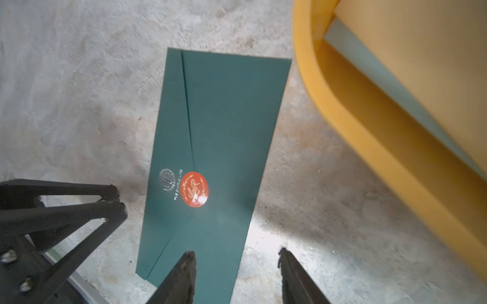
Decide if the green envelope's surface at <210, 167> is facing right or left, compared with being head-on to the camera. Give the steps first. Normal (right, down, forward): (-0.31, 0.02, -0.95)
Result: left
